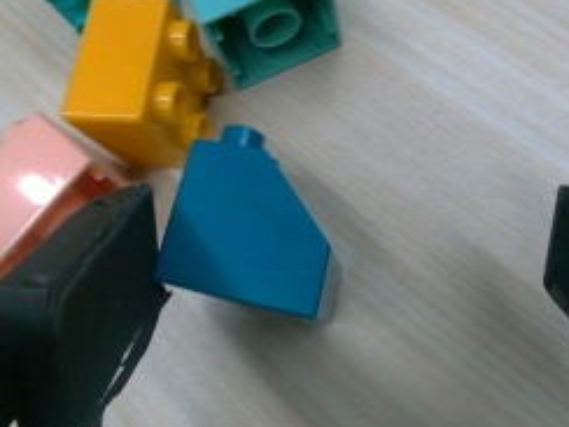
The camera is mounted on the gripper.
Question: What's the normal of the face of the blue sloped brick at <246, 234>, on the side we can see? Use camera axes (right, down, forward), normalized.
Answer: x=-0.09, y=-0.23, z=-0.97

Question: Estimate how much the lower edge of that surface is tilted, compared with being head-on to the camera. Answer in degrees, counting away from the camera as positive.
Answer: -11

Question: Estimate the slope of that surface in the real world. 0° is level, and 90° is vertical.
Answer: 5 deg

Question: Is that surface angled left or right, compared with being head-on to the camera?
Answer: left

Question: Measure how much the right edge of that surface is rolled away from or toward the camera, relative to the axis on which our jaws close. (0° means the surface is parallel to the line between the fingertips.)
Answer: 3 deg toward

